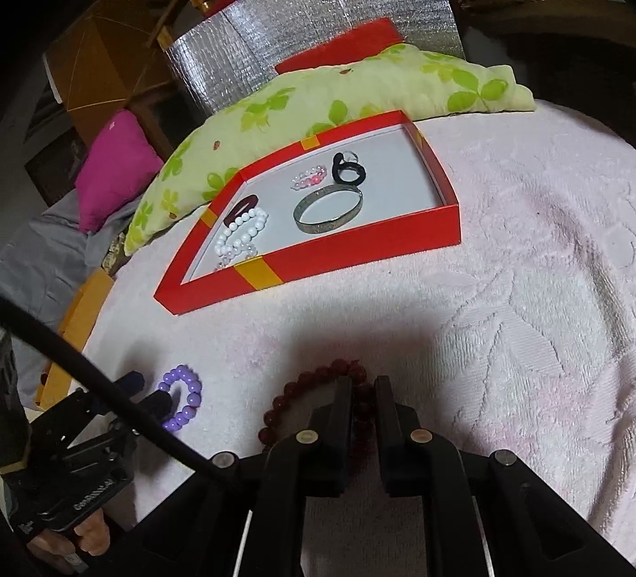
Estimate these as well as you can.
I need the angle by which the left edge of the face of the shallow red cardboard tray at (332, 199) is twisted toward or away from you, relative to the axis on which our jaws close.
18 deg away

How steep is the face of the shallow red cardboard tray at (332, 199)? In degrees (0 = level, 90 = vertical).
1 deg

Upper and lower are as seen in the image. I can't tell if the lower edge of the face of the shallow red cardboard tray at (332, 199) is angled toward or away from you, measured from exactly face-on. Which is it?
toward

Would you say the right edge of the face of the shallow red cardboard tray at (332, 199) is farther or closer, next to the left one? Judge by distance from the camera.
closer

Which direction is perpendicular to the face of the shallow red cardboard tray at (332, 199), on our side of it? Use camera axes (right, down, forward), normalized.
[-0.41, -0.62, -0.67]

